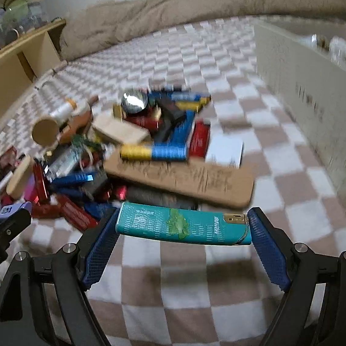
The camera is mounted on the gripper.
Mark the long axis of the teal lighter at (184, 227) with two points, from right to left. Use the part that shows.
(252, 230) and (116, 218)
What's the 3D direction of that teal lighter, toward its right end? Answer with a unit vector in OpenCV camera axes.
x=0.99, y=0.10, z=-0.07
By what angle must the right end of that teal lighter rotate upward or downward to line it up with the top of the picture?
turn it 5° upward
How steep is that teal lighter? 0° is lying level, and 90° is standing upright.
15°
